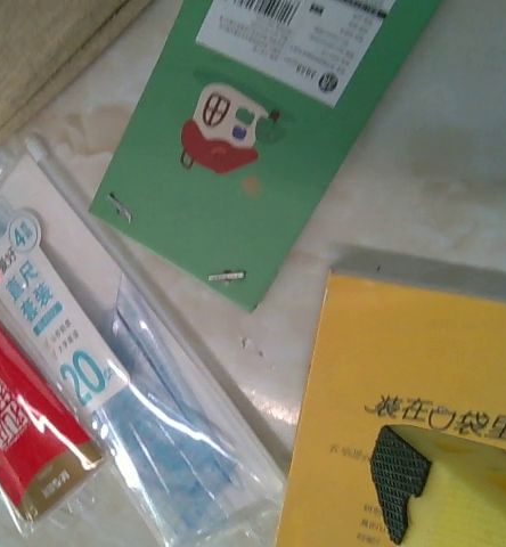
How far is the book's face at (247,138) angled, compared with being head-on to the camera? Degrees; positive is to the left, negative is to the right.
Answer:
12
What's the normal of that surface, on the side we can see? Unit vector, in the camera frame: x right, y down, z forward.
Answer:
(-0.19, 0.12, -0.97)
